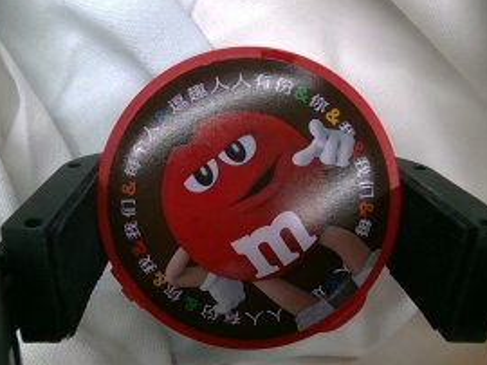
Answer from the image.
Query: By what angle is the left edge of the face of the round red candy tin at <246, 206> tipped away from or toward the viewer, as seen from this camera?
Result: 3 degrees toward
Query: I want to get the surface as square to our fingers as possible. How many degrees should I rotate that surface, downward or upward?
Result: Turn it 13 degrees down
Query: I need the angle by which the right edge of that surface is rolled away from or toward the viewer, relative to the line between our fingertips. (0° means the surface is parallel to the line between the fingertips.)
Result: 1 degree toward
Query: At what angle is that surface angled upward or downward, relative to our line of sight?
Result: 8 degrees down
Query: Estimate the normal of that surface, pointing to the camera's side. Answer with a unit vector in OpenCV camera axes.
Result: [0.04, 0.08, -1.00]
